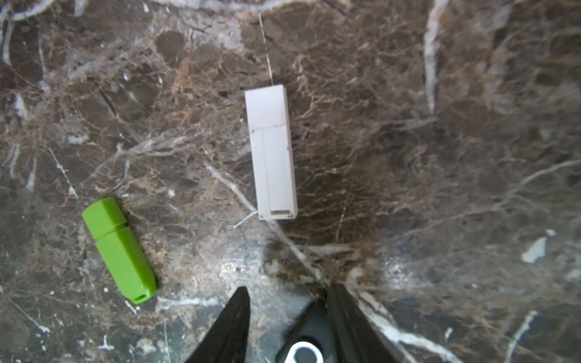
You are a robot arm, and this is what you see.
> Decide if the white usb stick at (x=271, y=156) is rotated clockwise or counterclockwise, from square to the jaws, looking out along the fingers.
CCW
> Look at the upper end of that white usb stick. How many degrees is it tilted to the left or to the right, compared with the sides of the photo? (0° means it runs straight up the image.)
left by 7°
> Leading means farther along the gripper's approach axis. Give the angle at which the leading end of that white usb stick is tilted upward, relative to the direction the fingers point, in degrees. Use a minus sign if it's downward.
70
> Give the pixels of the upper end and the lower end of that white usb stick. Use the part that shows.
(x=261, y=86) and (x=279, y=221)
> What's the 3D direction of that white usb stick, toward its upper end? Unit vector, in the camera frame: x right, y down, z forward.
x=-0.13, y=-0.98, z=-0.12
